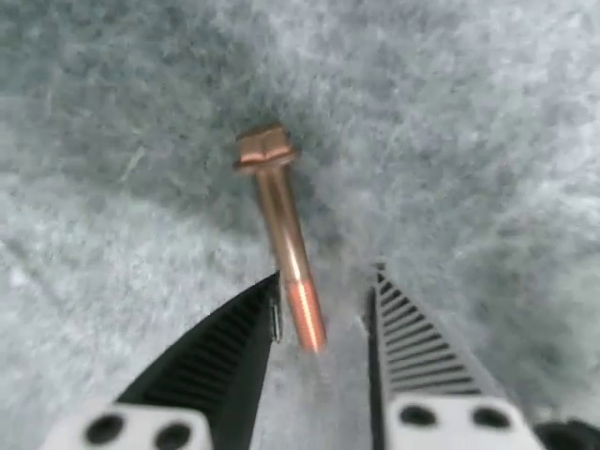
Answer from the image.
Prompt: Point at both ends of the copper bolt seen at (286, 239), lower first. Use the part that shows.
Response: (317, 351) and (255, 128)

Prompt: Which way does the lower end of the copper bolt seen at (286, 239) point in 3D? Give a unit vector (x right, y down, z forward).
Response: (0.25, 0.93, 0.27)

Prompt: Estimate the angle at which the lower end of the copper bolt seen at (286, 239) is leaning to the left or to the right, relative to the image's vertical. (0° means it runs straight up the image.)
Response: 15 degrees to the right

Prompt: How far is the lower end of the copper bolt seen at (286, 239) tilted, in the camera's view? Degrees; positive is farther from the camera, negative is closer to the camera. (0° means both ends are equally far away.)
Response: 18

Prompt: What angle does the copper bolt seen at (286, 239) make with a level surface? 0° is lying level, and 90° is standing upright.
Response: 1 degree

